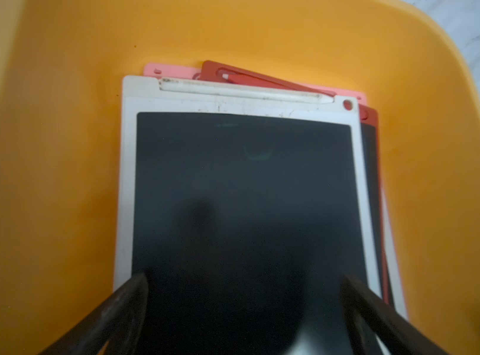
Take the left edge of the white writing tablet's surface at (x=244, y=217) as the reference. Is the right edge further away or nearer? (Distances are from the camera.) Further away
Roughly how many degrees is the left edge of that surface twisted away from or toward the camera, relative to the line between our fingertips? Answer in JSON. {"direction": "toward", "degrees": 15}
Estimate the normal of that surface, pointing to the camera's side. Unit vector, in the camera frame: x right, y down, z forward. [0.24, -0.15, -0.96]
